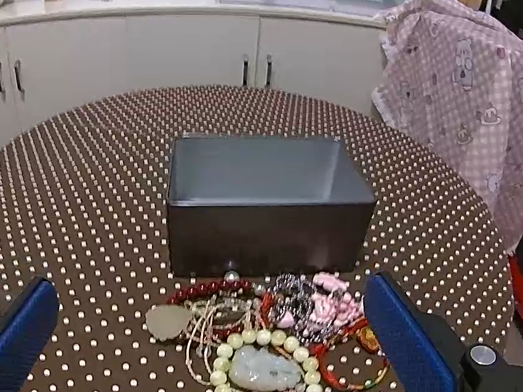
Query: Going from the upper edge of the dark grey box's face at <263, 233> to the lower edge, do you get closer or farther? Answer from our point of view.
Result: Farther
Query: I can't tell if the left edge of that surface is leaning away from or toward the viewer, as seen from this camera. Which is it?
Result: Toward
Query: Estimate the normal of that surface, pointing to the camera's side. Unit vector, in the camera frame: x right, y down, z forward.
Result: x=0.15, y=0.58, z=-0.80
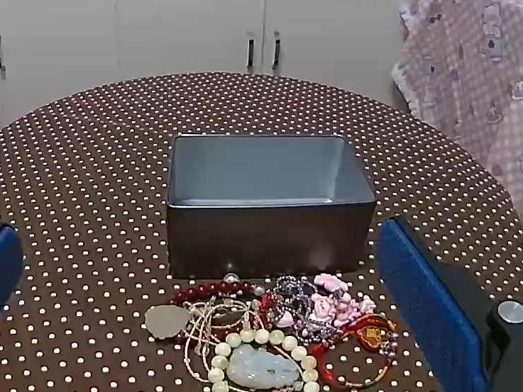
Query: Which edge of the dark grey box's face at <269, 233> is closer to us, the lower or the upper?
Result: Upper
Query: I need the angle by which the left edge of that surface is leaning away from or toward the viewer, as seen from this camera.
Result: 12 degrees toward
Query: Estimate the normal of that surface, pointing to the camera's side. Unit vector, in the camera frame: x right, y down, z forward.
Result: x=0.14, y=0.60, z=-0.78
